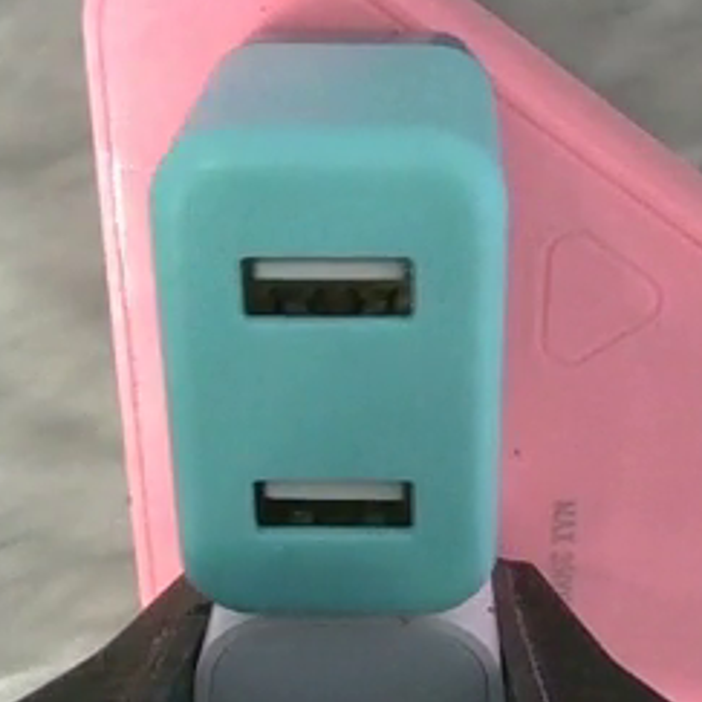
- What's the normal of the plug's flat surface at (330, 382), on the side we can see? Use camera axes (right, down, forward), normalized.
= [-0.02, 0.42, -0.91]
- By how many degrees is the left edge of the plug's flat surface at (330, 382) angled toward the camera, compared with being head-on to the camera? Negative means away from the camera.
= -2
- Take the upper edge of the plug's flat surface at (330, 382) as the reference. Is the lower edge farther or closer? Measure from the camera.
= farther
